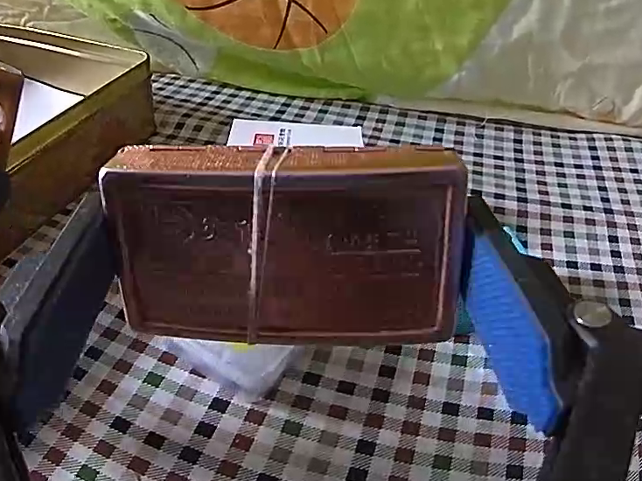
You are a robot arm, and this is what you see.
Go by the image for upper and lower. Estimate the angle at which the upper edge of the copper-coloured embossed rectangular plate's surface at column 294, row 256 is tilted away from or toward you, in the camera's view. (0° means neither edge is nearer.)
Toward me by 26°.
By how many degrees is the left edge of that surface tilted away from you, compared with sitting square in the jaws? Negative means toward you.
6
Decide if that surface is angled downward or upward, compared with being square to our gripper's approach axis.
Upward.
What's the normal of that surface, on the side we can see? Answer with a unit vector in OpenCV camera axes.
(-0.03, 0.42, -0.91)
